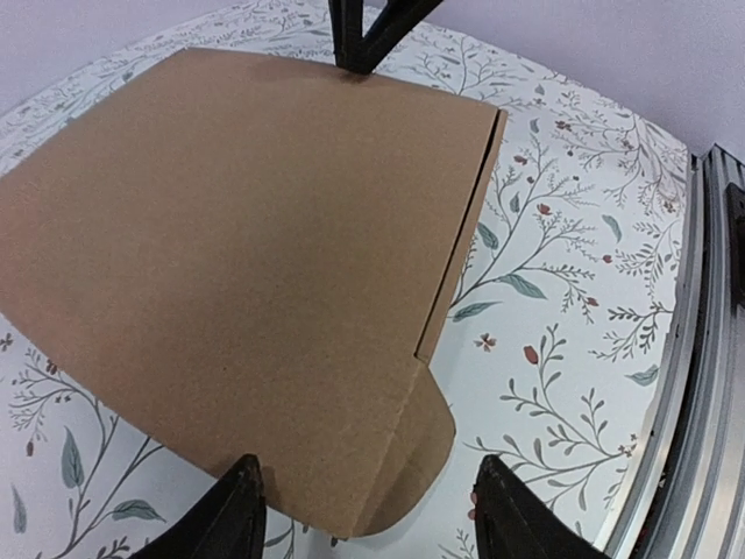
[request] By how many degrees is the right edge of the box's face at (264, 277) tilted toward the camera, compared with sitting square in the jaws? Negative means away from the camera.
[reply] -3
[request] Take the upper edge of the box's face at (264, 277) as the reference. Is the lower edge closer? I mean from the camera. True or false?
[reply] True
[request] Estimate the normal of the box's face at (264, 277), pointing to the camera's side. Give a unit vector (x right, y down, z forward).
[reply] [0.06, -0.58, -0.81]
